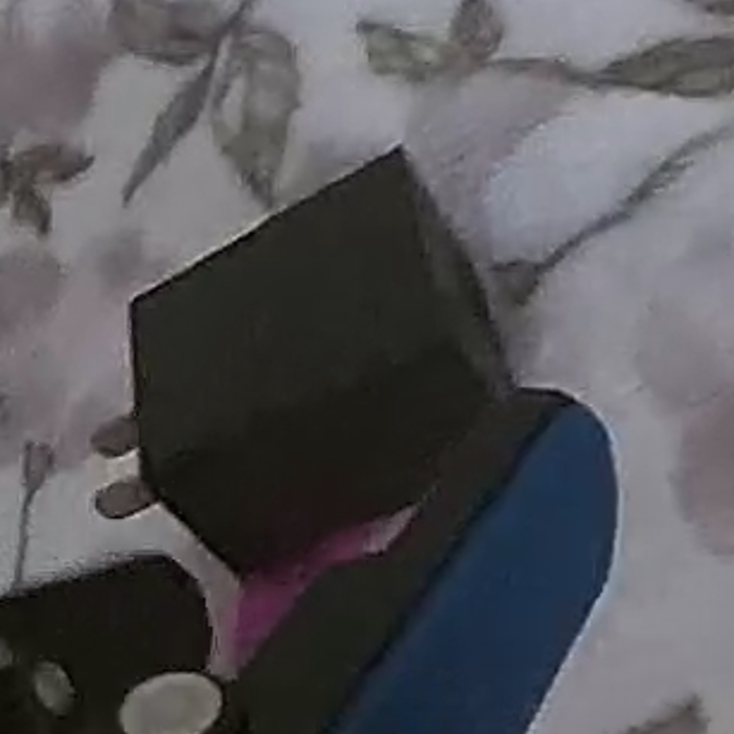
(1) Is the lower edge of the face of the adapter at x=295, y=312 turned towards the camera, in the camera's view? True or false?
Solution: True.
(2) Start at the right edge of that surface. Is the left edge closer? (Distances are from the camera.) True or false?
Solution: False.
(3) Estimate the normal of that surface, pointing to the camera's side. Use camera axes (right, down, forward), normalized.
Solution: (-0.47, -0.54, -0.70)
